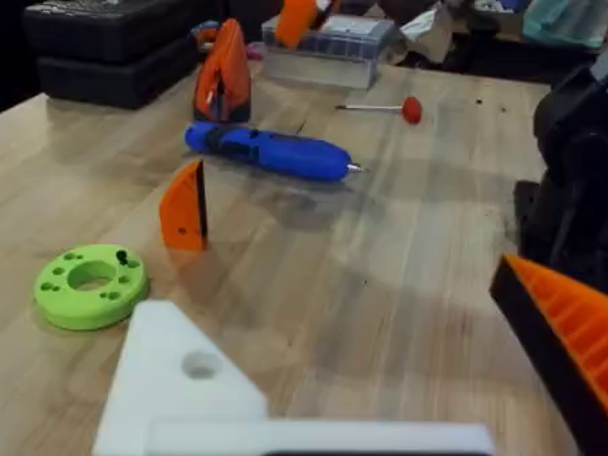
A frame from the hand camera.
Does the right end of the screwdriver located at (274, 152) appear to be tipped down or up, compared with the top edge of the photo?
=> Down
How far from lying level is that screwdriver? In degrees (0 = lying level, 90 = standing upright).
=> 0°
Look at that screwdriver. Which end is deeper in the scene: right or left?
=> The left end
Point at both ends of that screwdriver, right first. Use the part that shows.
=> (362, 173) and (185, 131)
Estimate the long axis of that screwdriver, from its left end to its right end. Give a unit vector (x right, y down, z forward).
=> x=0.92, y=0.27, z=-0.29
